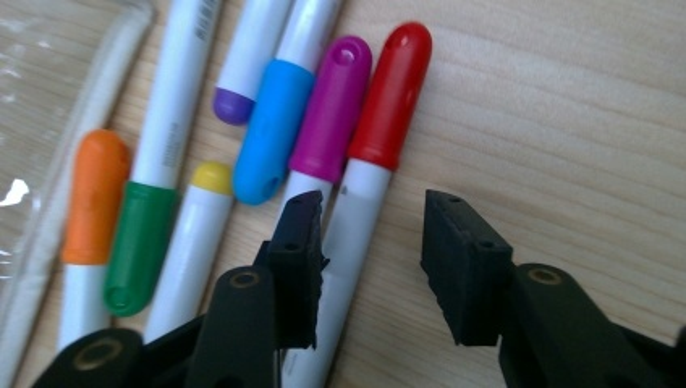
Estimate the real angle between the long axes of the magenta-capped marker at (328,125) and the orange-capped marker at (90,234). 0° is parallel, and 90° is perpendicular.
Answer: 10°.
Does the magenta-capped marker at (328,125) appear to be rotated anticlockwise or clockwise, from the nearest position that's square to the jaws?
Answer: Clockwise.
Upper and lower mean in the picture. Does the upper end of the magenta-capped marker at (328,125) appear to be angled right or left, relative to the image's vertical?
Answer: Right.
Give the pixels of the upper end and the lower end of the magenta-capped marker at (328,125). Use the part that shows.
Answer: (355,36) and (302,208)
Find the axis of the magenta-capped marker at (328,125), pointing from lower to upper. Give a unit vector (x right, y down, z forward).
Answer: (0.30, -0.95, -0.03)
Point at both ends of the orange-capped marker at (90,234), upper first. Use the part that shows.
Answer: (104,129) and (75,348)
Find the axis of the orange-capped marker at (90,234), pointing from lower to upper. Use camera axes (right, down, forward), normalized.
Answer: (0.12, -0.99, 0.01)
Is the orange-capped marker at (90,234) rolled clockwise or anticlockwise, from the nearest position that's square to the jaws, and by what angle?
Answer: Clockwise by 7°.
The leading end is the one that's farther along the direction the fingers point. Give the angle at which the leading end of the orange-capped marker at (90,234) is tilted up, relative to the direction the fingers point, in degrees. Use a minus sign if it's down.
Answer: 71
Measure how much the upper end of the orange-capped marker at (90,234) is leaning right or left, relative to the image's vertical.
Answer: Right by 8°.
